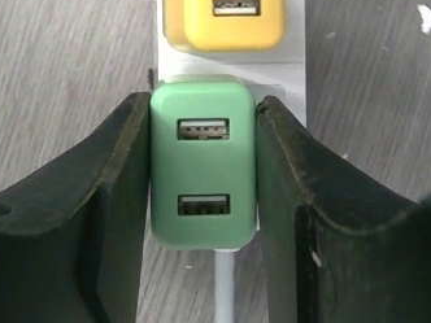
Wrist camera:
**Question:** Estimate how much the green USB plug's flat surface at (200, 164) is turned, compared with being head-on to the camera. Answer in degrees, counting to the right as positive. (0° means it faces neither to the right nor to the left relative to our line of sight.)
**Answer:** 3

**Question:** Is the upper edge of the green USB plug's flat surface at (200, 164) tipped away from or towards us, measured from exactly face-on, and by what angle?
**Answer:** 10 degrees towards

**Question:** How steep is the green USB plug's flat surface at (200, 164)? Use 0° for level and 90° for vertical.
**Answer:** 6 degrees

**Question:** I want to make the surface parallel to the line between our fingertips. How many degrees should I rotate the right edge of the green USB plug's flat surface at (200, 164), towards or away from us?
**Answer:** turn it 4 degrees towards us

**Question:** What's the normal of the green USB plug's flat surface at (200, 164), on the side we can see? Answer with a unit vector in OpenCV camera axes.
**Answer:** x=0.08, y=0.17, z=-0.98

